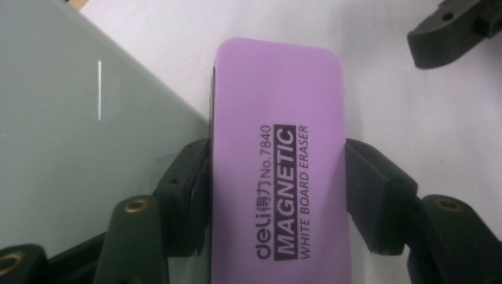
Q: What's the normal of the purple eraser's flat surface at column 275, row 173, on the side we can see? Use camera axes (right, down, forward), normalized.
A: x=0.20, y=-0.14, z=-0.97
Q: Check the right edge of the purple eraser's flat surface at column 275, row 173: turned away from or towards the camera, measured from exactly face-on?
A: away from the camera
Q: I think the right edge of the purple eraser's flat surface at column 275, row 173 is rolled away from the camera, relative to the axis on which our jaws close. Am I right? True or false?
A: true
